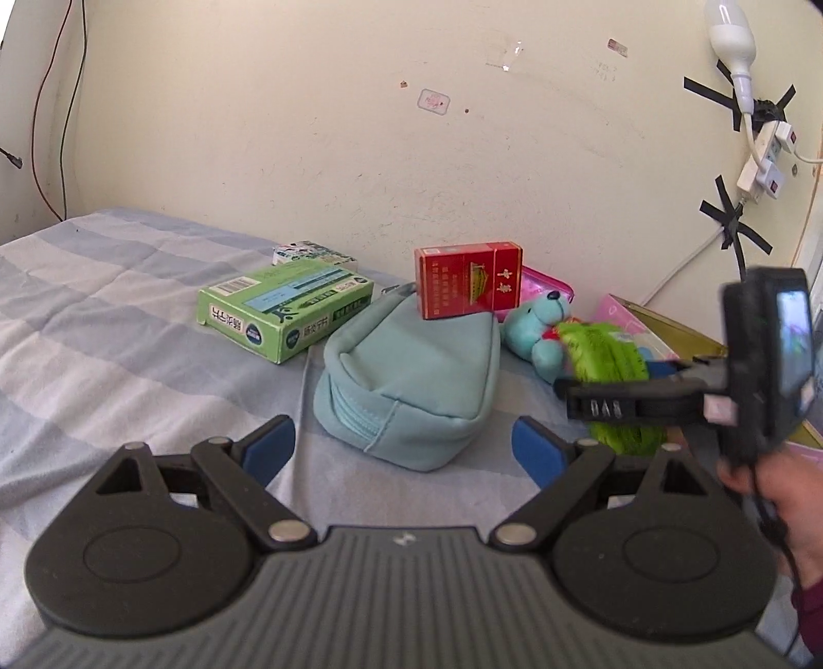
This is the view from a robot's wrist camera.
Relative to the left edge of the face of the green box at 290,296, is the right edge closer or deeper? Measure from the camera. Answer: deeper
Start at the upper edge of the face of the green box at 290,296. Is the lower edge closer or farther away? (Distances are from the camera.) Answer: closer
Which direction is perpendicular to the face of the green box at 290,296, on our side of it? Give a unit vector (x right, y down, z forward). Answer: (0.24, -0.86, -0.45)
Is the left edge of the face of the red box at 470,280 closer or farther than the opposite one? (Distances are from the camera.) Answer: closer
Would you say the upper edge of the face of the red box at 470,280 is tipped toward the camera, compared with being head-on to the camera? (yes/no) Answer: yes
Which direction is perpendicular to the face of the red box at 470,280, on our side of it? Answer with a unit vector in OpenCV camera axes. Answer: (0.14, 0.46, -0.87)
